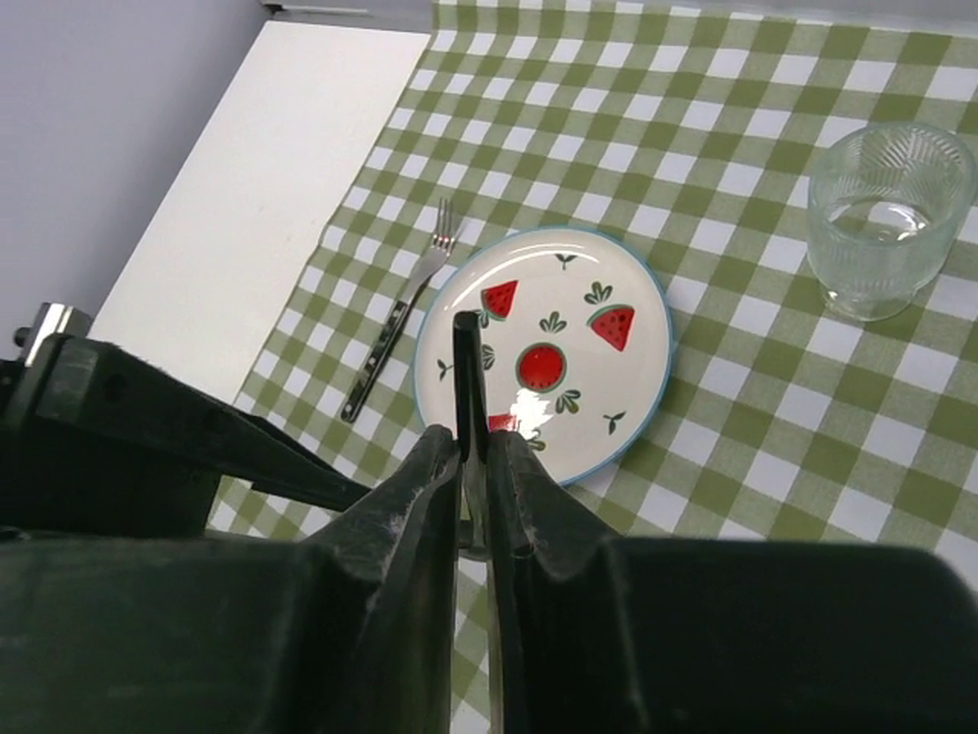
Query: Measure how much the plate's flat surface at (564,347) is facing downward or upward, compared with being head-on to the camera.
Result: 20 degrees up
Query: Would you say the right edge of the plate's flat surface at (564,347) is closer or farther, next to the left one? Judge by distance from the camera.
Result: closer
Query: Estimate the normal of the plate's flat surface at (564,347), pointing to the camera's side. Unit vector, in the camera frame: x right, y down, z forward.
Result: [-0.45, -0.29, -0.84]
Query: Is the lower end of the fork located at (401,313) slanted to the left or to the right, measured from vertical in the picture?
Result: left
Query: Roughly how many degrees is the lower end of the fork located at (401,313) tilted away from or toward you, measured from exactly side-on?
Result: 6 degrees toward
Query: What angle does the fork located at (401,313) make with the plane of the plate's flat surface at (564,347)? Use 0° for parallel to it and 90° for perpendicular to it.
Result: 2 degrees
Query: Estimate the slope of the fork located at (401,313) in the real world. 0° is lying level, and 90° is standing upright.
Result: 1 degree
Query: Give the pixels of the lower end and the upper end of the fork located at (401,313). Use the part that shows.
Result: (343,420) and (460,207)
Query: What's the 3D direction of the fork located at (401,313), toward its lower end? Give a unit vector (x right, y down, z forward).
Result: [-0.47, 0.88, -0.09]
